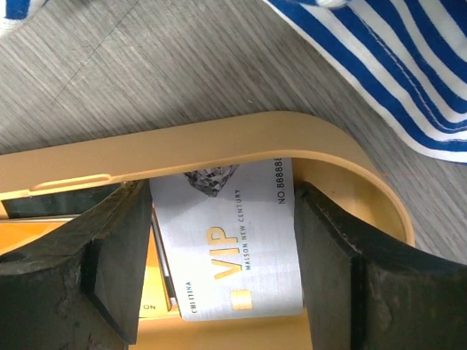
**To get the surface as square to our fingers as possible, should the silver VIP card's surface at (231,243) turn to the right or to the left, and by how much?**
Turn it 4° to the right.

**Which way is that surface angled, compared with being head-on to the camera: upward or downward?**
Downward.

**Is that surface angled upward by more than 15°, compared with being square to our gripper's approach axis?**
Yes.

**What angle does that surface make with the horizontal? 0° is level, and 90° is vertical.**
2°.

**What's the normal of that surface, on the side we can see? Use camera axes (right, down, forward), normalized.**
[-0.05, 0.50, -0.87]

